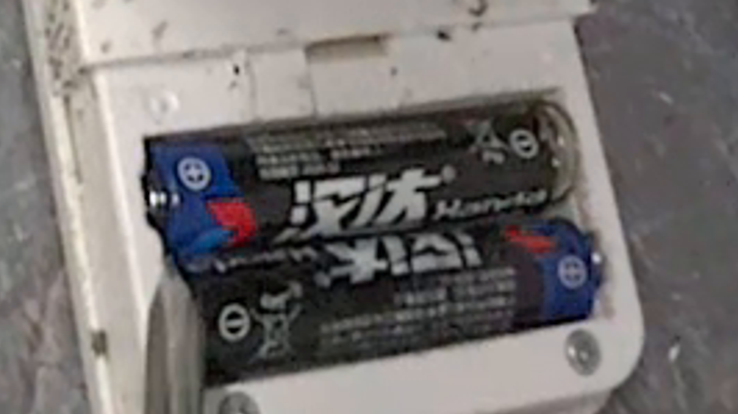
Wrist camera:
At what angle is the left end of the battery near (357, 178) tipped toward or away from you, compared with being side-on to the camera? Toward by 31 degrees.
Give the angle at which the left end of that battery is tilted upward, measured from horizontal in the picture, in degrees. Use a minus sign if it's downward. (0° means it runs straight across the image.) -7
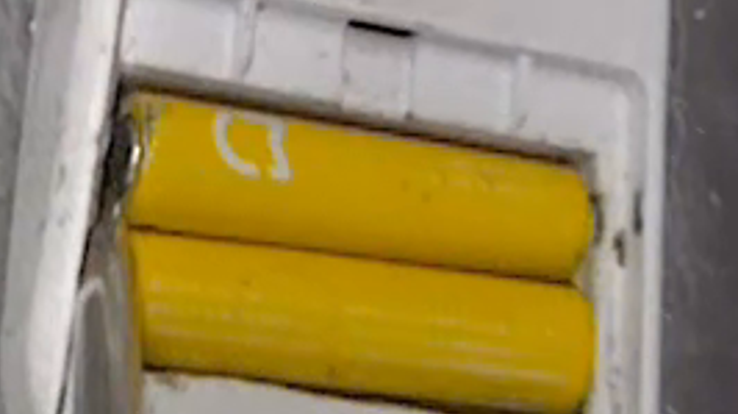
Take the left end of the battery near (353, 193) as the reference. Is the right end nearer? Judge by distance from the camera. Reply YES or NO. NO
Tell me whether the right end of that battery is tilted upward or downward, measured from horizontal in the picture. Down.
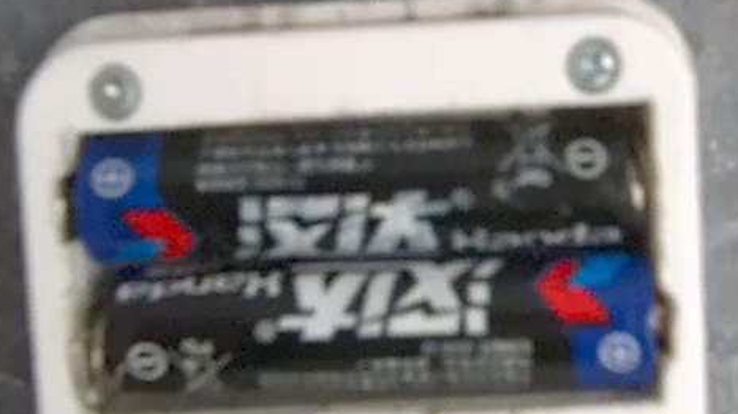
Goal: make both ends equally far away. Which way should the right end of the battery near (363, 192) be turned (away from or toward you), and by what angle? Turn it away from me by 3 degrees.
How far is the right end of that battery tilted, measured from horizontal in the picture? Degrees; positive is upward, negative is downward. 3
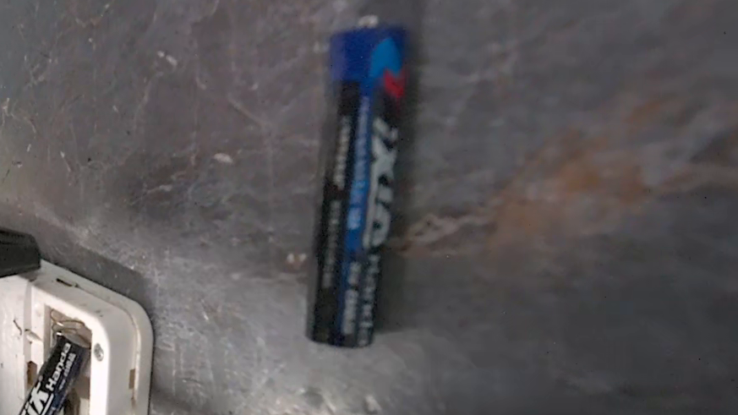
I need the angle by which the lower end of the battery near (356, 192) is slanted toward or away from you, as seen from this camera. Away by 2 degrees.
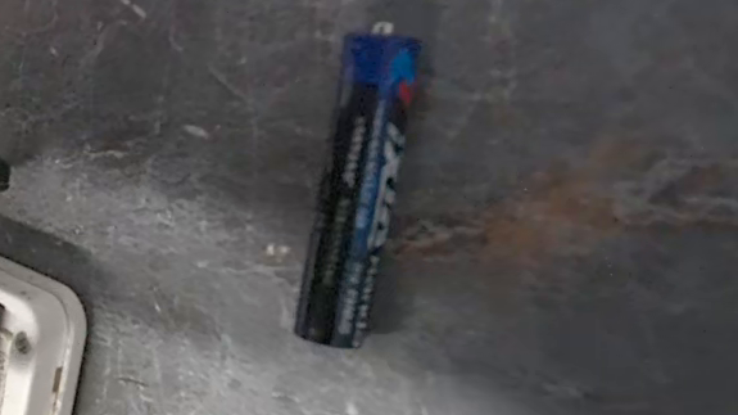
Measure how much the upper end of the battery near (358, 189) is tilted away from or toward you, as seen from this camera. Toward by 3 degrees.
